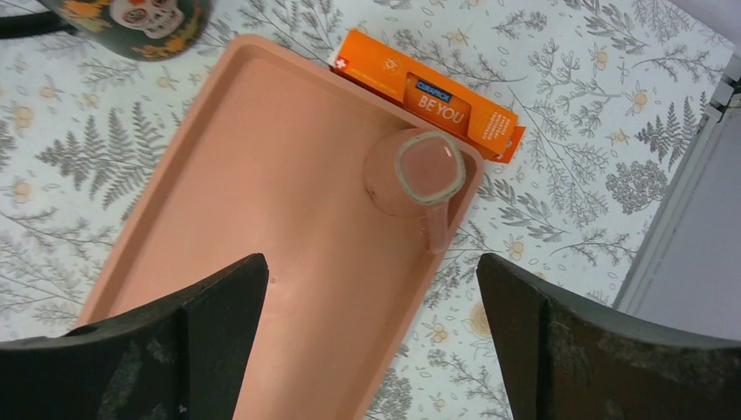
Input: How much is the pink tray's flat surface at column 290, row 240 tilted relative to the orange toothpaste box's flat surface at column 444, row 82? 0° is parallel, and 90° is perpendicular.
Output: 2°
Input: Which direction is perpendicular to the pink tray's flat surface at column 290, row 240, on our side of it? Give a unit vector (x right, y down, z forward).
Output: x=0.12, y=0.02, z=-0.99
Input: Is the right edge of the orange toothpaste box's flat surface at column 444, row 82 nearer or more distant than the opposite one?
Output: more distant
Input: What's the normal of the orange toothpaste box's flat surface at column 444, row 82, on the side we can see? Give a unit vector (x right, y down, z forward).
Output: x=0.13, y=0.06, z=-0.99
